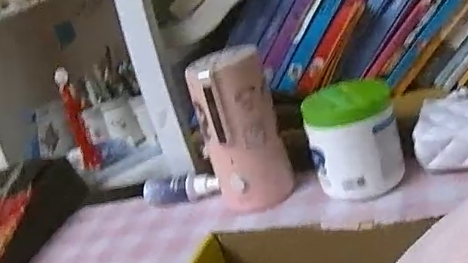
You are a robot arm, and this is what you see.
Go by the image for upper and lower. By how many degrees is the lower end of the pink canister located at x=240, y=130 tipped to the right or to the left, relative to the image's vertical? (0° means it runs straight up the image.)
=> right by 16°
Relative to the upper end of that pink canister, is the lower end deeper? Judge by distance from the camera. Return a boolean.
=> true
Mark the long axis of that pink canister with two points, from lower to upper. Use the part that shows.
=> x=264, y=209 and x=219, y=51
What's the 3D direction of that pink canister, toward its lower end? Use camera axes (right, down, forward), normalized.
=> [0.29, 0.91, 0.29]
